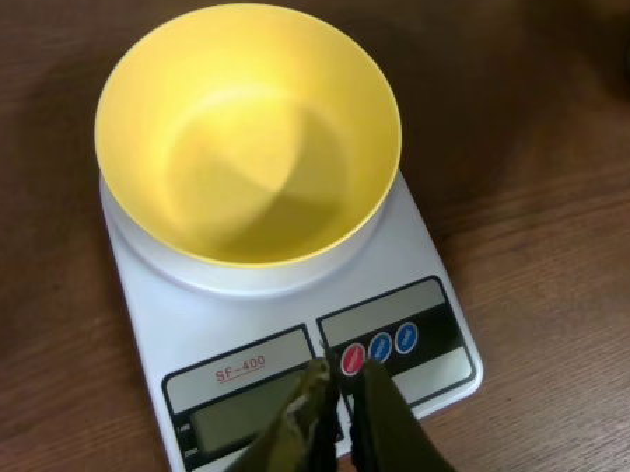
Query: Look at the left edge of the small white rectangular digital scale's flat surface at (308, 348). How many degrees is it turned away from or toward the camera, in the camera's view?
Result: 6° toward the camera
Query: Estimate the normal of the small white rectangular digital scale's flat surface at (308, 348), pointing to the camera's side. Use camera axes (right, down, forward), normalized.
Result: (0.11, -0.22, -0.97)
